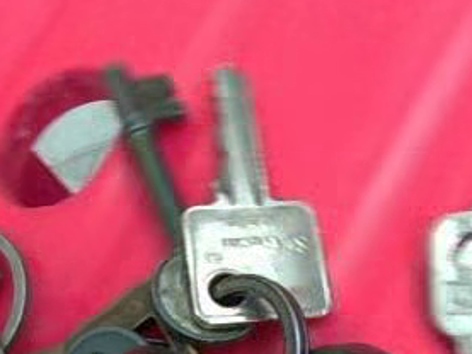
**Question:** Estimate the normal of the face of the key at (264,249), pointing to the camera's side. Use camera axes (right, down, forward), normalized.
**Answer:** (0.14, -0.52, -0.84)

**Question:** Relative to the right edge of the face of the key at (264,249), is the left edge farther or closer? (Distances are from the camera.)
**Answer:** closer

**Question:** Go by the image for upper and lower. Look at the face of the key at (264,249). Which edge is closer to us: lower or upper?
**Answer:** the lower edge

